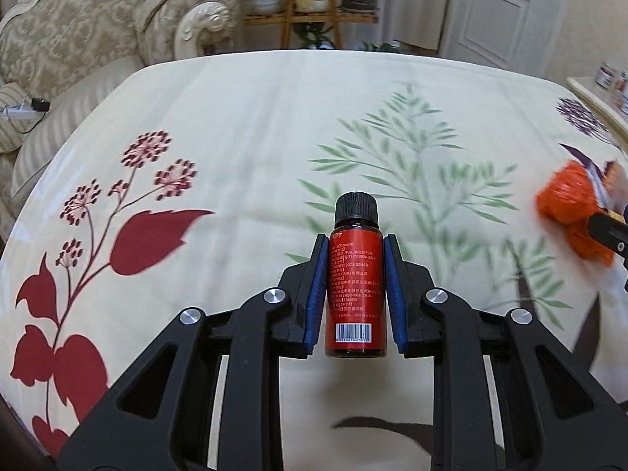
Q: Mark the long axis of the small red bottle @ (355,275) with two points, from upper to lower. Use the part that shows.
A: (356,192) and (353,357)
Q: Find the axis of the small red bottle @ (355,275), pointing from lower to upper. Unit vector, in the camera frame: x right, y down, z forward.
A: x=0.10, y=-0.89, z=0.44
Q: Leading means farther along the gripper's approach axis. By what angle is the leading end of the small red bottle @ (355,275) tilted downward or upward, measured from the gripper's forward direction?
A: Upward by 36°
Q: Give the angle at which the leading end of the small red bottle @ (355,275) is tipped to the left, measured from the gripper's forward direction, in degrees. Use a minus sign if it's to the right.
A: -1
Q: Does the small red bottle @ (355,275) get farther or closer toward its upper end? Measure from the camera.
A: Farther
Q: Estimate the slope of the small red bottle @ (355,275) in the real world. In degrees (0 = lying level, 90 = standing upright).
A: 5°
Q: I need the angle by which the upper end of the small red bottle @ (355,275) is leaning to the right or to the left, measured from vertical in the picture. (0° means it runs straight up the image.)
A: To the right by 1°
